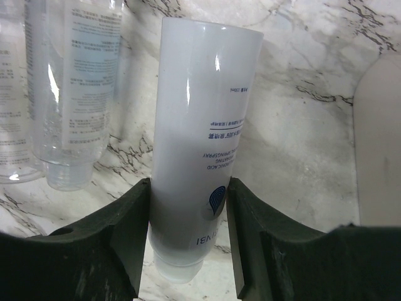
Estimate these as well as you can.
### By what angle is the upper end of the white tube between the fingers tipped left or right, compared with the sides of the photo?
8 deg right

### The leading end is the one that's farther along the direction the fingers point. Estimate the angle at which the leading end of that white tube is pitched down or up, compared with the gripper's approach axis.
65 deg up

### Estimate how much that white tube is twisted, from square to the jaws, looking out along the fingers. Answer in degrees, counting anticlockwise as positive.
-10

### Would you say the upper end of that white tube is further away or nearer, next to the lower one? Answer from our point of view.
nearer

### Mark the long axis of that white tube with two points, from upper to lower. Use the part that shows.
(x=214, y=23) and (x=176, y=282)

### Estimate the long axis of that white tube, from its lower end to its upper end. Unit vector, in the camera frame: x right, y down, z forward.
[0.14, -0.90, -0.41]

